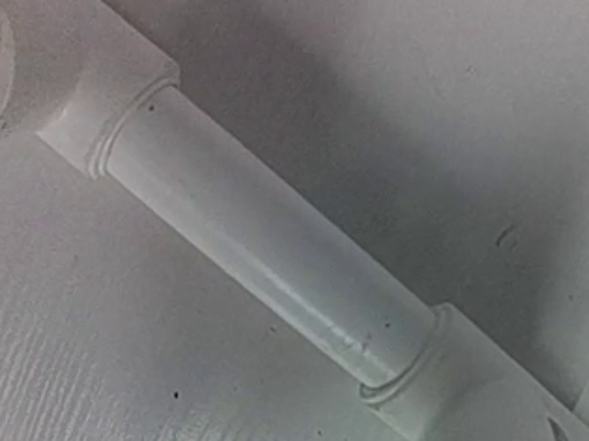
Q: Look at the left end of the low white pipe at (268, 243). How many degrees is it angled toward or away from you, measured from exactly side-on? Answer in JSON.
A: {"direction": "toward", "degrees": 2}
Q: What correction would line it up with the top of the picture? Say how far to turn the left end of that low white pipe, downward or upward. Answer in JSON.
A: {"turn": "down", "degrees": 40}
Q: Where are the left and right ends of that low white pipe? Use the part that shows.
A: (124, 122) and (413, 362)
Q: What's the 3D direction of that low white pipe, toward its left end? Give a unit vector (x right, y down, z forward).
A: (-0.76, -0.65, -0.04)
